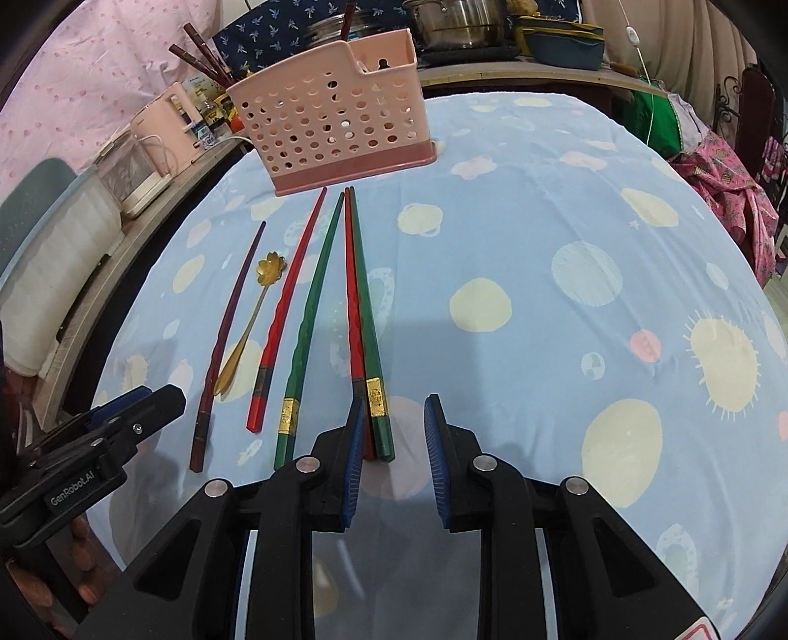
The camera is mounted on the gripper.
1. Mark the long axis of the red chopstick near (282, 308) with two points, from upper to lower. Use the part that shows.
(325, 187) and (253, 432)
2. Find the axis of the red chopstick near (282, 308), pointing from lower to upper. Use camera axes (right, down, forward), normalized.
(0.02, -0.81, 0.59)
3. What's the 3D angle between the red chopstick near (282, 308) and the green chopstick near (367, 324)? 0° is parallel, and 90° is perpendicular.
11°
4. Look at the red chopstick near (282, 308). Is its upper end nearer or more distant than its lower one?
more distant
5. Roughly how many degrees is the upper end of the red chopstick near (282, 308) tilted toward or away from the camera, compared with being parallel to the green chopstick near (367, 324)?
7° toward the camera
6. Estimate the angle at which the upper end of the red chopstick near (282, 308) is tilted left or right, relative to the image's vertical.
16° right
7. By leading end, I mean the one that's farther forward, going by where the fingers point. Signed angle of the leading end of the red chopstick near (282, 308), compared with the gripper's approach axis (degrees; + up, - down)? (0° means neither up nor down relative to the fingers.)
41
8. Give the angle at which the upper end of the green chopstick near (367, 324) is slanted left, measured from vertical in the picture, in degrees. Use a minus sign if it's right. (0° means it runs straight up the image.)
7
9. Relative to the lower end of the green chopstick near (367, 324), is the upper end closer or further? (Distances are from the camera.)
further
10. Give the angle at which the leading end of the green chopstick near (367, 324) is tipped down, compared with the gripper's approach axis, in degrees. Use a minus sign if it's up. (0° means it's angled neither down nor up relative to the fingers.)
-38
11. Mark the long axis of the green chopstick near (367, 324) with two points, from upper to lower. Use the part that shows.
(351, 186) and (387, 462)
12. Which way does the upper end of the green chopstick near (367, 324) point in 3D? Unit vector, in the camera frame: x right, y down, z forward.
(-0.15, -0.77, 0.62)
